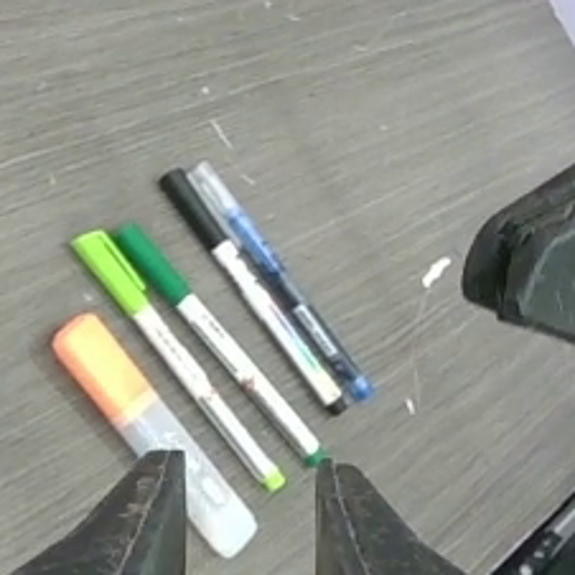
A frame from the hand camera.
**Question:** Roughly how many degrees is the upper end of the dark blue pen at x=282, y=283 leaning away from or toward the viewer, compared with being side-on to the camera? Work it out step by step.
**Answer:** Ends: upper x=196, y=166; lower x=367, y=398
Axis, lower to upper (right, down, forward): x=-0.59, y=-0.80, z=-0.07
Result: 4 degrees toward the viewer

